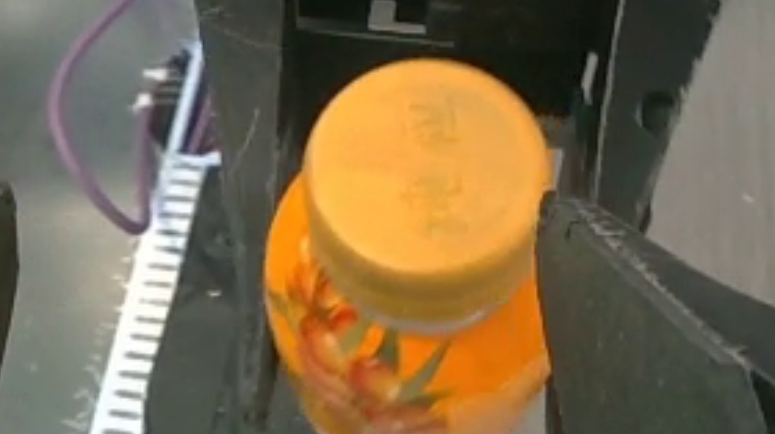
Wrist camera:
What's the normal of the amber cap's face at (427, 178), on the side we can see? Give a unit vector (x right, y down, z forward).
[0.02, -0.31, -0.95]
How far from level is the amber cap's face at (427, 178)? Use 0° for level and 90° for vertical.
8 degrees.
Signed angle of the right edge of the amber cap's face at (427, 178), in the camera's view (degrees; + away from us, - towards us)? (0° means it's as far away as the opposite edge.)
3
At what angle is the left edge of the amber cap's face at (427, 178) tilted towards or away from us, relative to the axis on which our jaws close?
Away by 4 degrees.
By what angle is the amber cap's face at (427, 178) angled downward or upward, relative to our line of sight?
Up by 20 degrees.
